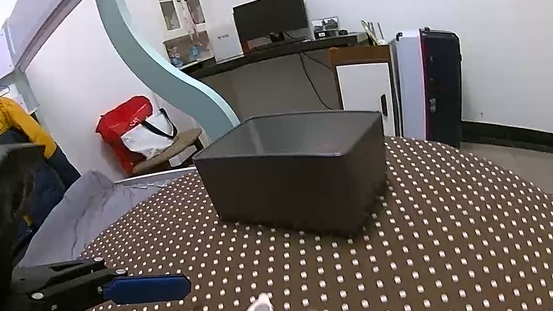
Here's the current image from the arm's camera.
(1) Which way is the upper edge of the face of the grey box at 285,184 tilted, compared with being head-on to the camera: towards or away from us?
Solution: towards
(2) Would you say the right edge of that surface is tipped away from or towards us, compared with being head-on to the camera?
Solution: towards
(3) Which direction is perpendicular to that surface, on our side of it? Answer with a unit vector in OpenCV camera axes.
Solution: (-0.49, 0.44, -0.75)
